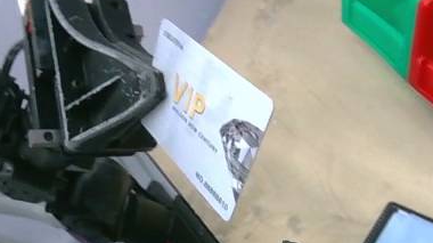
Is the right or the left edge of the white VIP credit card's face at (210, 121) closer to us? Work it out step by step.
Normal (right, down, forward): x=-0.81, y=-0.01, z=-0.58
Result: Right
